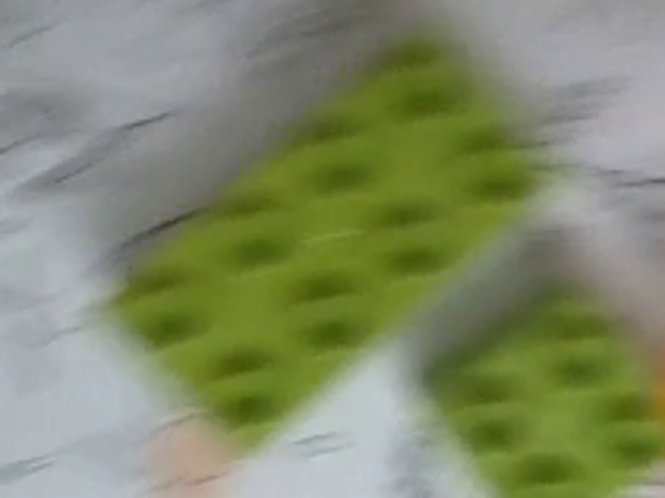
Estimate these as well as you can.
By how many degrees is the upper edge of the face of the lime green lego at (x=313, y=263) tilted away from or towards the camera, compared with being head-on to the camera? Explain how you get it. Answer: Normal (right, down, forward): x=0.08, y=0.12, z=-0.99
Result: 8° towards
